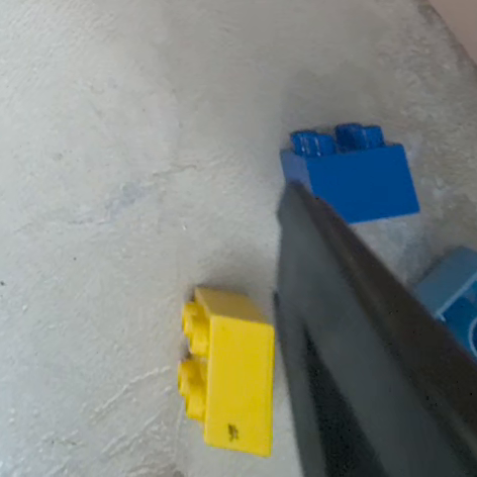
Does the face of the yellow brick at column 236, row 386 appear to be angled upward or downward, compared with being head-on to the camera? down
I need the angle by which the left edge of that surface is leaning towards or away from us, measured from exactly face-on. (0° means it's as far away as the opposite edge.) 12° towards
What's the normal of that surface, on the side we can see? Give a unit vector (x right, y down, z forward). x=0.22, y=0.13, z=-0.97
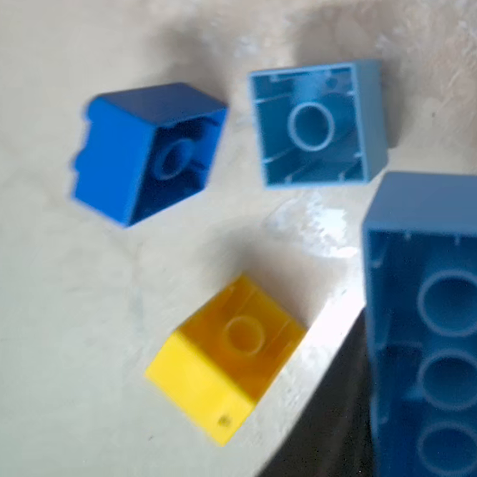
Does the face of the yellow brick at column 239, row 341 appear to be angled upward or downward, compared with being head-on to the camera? up
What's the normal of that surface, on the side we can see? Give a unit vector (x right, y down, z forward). x=0.41, y=-0.63, z=-0.66
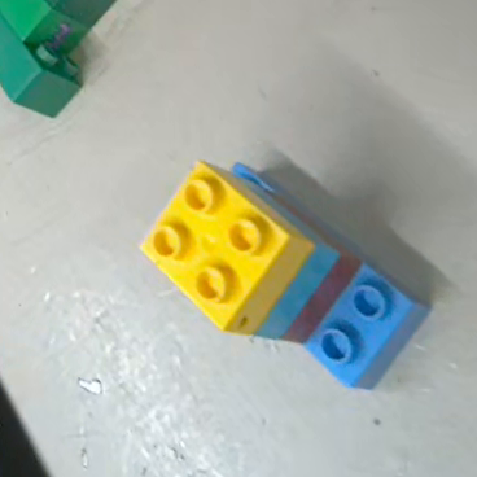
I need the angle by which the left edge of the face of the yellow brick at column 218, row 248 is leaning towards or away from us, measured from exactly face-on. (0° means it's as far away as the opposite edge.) 20° away
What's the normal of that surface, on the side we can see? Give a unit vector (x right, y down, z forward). x=-0.32, y=-0.07, z=-0.95
